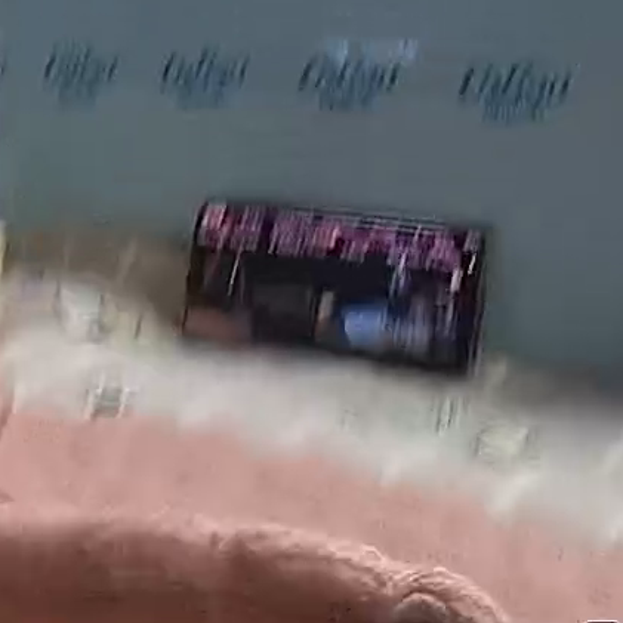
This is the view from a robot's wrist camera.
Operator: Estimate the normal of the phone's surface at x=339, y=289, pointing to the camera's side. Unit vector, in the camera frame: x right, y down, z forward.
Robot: [-0.37, -0.17, -0.91]
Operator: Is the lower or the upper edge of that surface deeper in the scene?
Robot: the upper edge
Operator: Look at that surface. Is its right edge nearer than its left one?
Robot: yep
